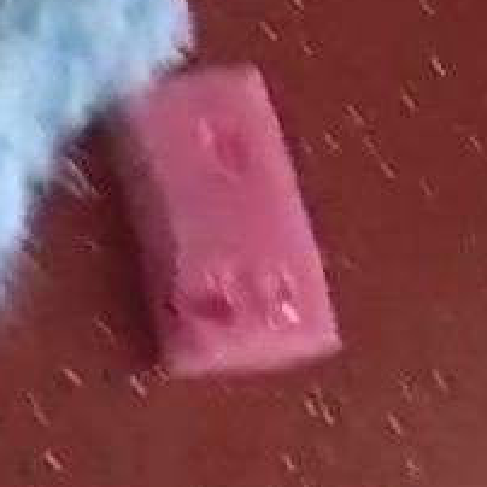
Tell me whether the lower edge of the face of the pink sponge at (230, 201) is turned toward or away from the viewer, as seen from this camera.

toward

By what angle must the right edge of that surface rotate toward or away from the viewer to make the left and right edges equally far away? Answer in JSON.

{"turn": "toward", "degrees": 35}

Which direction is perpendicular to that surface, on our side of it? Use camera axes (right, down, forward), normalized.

x=0.55, y=-0.33, z=-0.77

